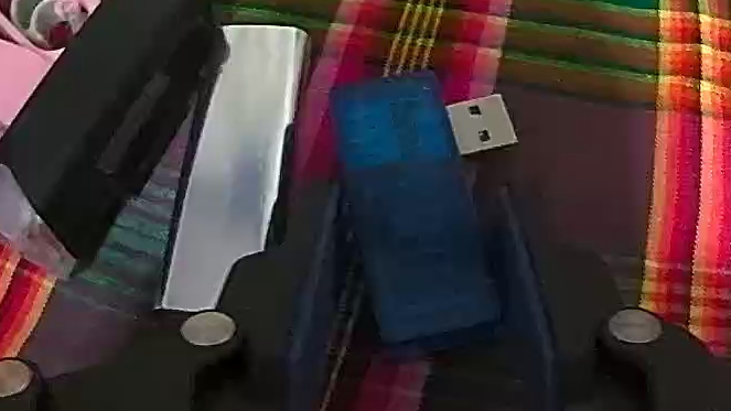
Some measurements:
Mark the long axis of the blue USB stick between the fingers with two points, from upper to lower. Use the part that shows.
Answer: (379, 78) and (443, 348)
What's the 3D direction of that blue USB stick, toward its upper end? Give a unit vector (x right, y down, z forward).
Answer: (-0.18, -0.91, 0.37)
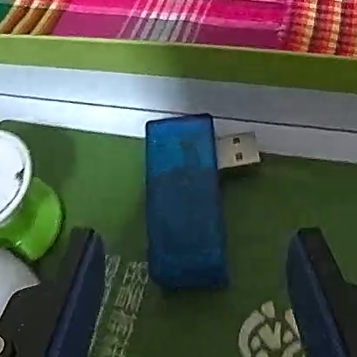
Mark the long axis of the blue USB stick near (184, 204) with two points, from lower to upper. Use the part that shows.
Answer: (188, 291) and (181, 117)
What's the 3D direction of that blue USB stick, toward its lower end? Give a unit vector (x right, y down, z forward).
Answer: (0.03, 0.88, -0.47)
